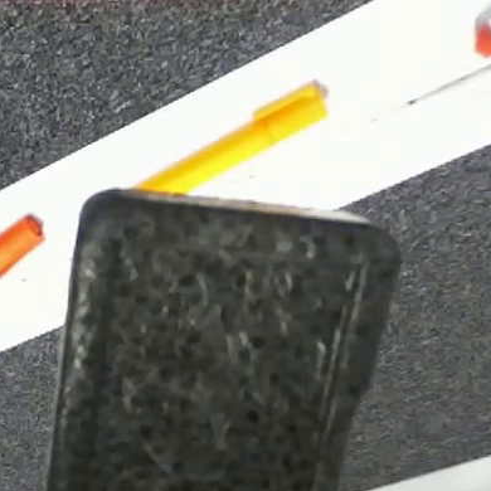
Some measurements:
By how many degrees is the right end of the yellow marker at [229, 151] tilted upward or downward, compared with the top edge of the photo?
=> up by 29°
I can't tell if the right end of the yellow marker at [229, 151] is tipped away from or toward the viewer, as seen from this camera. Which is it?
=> toward
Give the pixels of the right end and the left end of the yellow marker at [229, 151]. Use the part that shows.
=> [327, 96] and [139, 201]
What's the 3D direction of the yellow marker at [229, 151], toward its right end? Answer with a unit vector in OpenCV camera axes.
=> (0.89, -0.42, -0.19)
